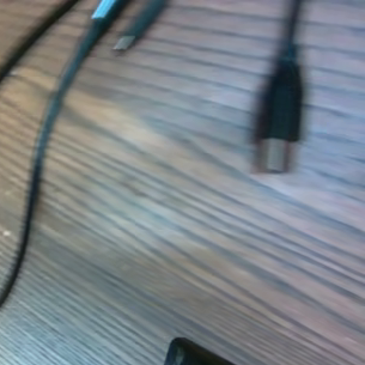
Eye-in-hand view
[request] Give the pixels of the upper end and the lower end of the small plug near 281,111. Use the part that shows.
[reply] 290,46 and 273,172
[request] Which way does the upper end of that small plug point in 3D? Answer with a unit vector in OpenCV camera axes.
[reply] x=0.07, y=-1.00, z=-0.02
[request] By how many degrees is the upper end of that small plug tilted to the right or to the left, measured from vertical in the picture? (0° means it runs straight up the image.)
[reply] to the right by 8 degrees
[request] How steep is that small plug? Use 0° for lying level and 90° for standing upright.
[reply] 2 degrees
